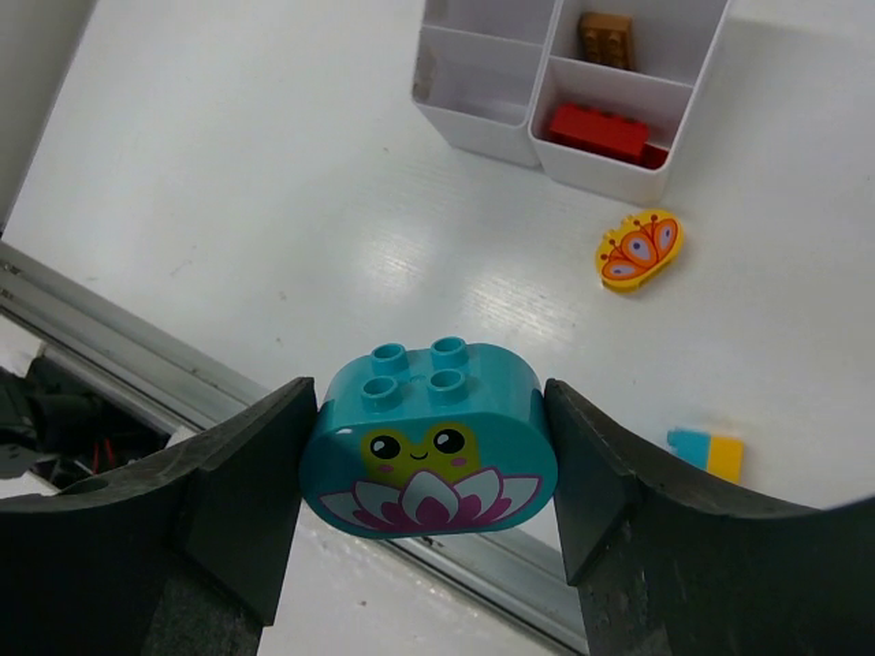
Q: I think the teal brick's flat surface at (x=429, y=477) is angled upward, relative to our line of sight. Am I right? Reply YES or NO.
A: NO
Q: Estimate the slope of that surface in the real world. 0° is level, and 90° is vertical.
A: 38°
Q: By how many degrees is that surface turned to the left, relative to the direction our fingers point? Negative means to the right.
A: -1
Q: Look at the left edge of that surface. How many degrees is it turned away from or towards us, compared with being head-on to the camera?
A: away by 2°
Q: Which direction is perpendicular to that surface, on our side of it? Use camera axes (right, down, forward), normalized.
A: x=-0.01, y=0.46, z=-0.89
